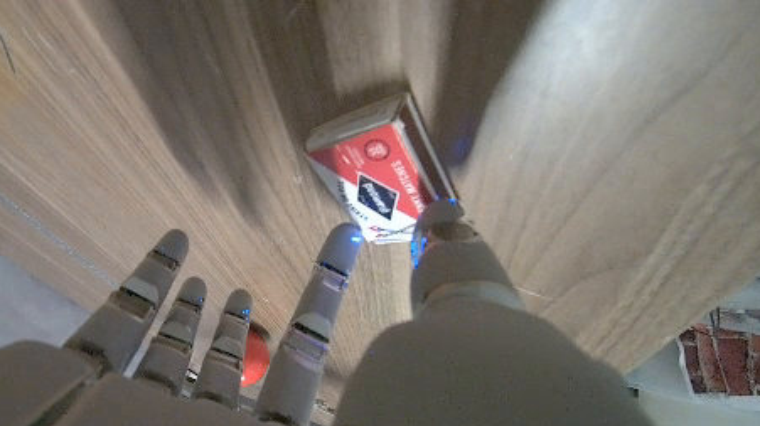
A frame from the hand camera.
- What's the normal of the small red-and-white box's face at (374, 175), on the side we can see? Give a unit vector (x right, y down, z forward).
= [-0.26, 0.77, -0.58]
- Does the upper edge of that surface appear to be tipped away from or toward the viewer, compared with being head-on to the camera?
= Toward
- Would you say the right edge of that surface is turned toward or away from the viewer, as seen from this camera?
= Toward
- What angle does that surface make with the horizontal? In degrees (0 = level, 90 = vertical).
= 3°
